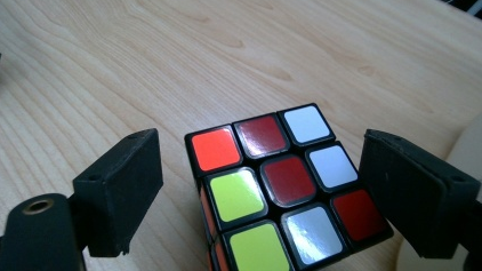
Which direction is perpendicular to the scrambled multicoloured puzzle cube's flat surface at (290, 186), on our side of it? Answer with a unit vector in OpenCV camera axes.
[0.08, -0.49, -0.87]

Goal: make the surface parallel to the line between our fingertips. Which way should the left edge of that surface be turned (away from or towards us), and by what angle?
Turn it away from us by 4 degrees.

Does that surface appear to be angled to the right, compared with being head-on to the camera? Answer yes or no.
Yes.

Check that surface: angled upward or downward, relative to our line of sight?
Up.

